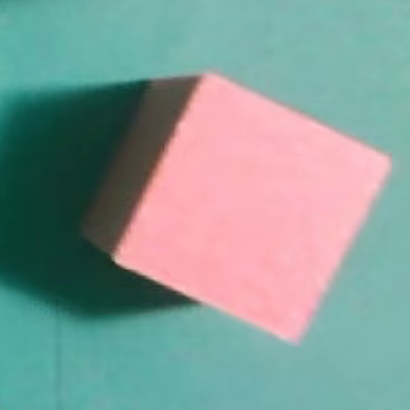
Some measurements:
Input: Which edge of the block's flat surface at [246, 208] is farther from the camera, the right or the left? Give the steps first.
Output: Normal (right, down, forward): x=0.28, y=0.11, z=-0.95
Result: right
